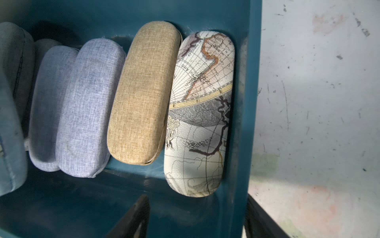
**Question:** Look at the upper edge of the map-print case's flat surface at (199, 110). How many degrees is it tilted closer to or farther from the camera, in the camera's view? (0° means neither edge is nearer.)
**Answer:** farther from the camera by 11°

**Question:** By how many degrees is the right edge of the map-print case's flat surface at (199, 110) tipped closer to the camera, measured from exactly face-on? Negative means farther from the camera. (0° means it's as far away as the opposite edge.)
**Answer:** 5

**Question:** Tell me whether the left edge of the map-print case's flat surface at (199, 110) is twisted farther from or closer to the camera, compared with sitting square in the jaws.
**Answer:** farther from the camera

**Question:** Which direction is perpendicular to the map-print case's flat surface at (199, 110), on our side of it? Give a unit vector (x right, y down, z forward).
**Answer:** (-0.15, -0.13, -0.98)

